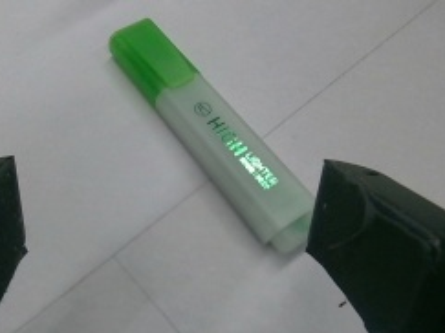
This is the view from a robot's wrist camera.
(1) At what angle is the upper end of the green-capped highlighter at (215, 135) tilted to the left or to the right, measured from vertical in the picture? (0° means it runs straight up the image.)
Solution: 40° left
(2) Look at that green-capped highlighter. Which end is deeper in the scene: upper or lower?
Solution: upper
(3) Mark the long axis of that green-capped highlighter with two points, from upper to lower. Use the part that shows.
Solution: (122, 25) and (304, 242)
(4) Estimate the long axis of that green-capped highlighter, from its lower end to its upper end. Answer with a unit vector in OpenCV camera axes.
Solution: x=-0.60, y=-0.74, z=0.31
